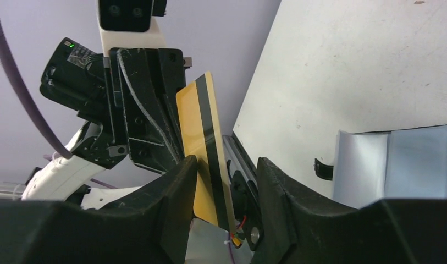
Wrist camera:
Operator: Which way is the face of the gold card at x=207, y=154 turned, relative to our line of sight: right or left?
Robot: left
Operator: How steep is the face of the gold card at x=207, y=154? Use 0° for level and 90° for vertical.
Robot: 24°
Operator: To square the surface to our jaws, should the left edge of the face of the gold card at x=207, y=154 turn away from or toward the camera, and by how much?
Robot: turn it toward the camera by 53°
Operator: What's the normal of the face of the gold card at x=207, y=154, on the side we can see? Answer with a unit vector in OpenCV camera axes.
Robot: [-0.82, 0.10, -0.56]
